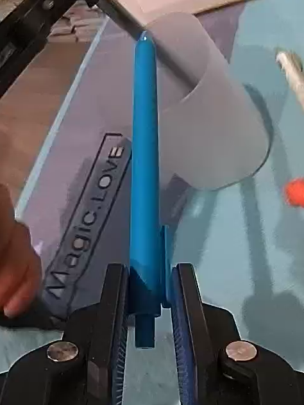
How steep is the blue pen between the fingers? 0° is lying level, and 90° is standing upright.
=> 7 degrees
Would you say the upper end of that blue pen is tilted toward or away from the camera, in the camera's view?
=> away from the camera
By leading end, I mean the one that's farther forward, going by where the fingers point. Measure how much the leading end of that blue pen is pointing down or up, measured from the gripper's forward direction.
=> up by 39 degrees
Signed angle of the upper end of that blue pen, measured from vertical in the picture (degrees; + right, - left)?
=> -1
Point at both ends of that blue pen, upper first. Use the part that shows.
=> x=144, y=33 and x=148, y=347
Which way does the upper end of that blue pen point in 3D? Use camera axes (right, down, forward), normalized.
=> x=-0.02, y=-0.84, z=0.54
